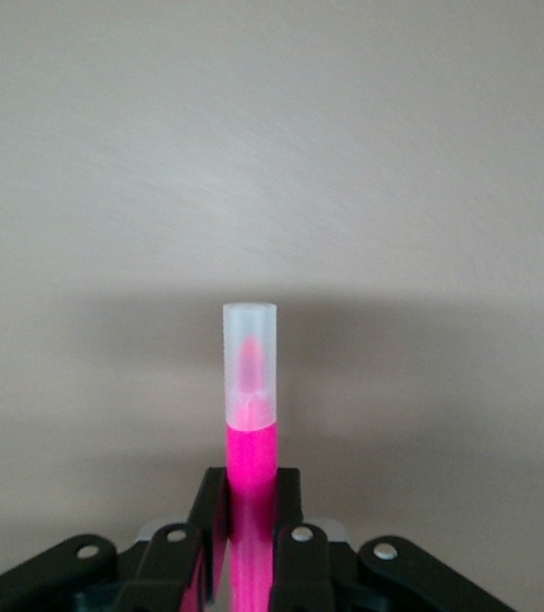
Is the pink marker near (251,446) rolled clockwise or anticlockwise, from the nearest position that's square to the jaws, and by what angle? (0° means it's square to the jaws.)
Clockwise by 1°.
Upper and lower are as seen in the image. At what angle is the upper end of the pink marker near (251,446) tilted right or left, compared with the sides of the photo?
0°.
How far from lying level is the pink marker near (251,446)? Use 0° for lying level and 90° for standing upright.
5°.
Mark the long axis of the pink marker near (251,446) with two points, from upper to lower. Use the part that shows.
(251,304) and (251,611)
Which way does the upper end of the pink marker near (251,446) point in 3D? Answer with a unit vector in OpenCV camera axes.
x=0.00, y=-1.00, z=-0.02
